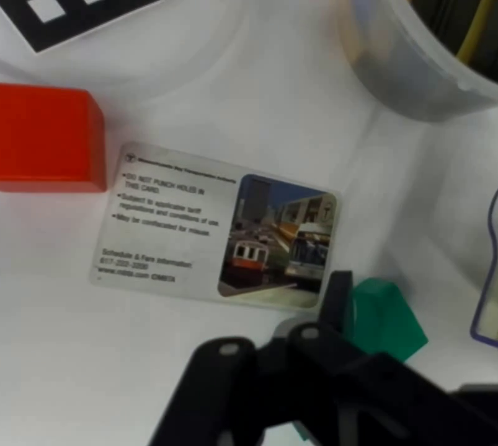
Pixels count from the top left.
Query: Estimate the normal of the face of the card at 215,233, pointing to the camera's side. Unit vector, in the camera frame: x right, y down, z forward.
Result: x=0.11, y=-0.03, z=-0.99
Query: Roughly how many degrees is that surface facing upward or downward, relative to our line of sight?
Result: 0 deg
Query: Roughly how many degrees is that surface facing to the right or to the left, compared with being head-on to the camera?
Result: 3 deg to the right
